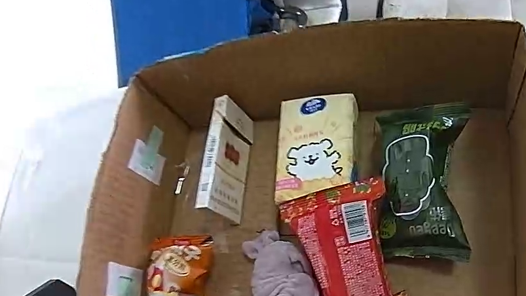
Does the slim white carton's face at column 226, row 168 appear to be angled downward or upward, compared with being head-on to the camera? Upward
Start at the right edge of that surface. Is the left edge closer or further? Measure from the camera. Closer
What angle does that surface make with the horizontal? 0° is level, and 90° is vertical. 88 degrees
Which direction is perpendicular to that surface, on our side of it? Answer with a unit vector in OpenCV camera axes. [0.89, -0.08, -0.45]
